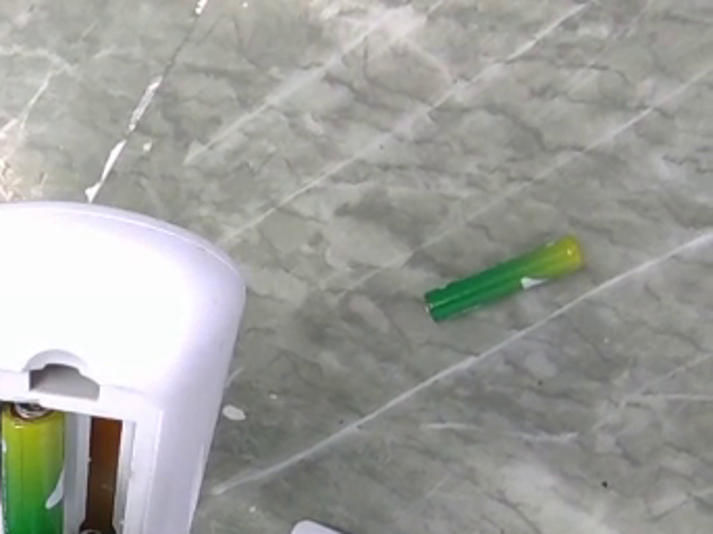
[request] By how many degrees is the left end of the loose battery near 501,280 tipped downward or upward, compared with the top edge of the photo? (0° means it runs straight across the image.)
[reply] 21 degrees downward
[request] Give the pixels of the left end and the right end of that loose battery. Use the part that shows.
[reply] 427,309 and 582,249
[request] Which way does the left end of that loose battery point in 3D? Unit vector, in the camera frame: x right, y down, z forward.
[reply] x=-0.92, y=0.38, z=0.09
